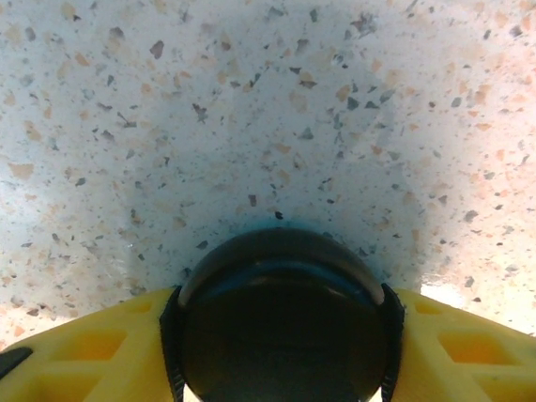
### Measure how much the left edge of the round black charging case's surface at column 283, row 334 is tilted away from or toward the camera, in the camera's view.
0 degrees

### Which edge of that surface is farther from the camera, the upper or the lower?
lower

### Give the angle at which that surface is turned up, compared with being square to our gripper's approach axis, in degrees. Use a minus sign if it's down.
13

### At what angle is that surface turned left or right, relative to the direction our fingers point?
0 degrees

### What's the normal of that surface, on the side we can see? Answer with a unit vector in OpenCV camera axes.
x=-0.04, y=0.30, z=-0.95

